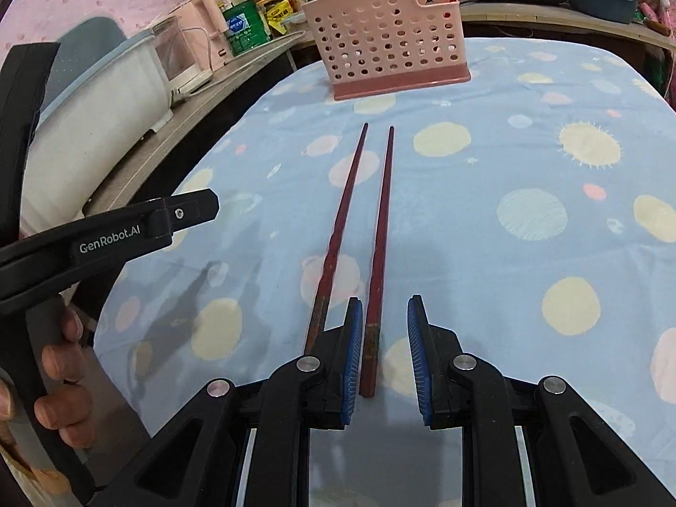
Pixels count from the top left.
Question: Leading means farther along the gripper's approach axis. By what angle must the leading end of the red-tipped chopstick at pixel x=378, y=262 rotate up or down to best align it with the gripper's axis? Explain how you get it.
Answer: Ends: upper x=391, y=126; lower x=366, y=397
Axis, lower to upper (right, down, forward): x=0.16, y=-0.82, z=0.55
Fingers: x=0.15, y=-0.32, z=0.94
Result: turn it down by 36 degrees

